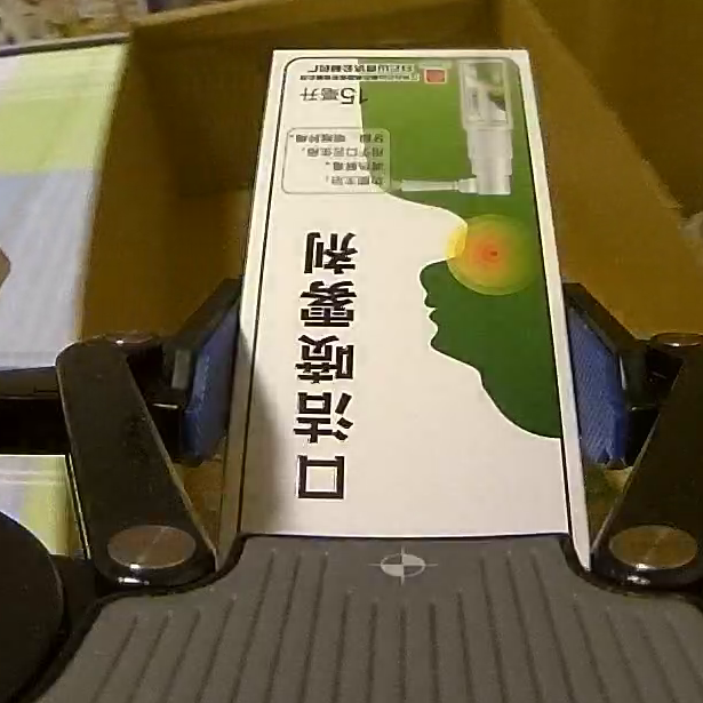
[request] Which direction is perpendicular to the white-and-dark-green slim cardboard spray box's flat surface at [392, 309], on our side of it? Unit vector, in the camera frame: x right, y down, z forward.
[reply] [-0.06, -0.44, -0.90]
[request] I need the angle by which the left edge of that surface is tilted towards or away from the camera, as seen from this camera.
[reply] Away by 1°
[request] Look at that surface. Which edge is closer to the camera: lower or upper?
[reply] Lower
